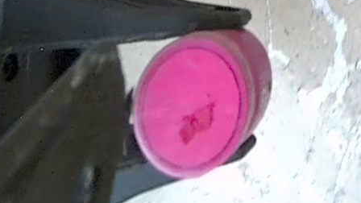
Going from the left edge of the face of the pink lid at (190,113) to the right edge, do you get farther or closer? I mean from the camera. closer
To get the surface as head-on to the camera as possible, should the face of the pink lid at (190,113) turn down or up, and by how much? turn it up by 11 deg
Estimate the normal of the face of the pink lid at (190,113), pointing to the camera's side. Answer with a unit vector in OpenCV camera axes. [-0.35, 0.16, -0.92]
